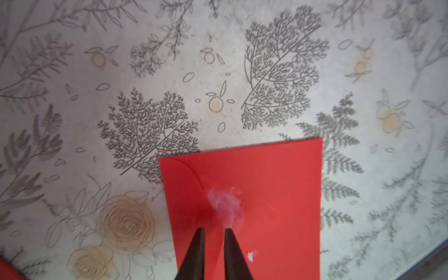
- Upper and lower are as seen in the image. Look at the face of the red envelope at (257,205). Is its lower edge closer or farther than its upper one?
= farther
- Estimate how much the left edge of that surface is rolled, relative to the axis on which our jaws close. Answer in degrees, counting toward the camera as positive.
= 4
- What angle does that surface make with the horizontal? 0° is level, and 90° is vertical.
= 0 degrees
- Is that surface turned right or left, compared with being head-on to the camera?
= right
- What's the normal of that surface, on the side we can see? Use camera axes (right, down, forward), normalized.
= x=0.10, y=0.15, z=-0.98
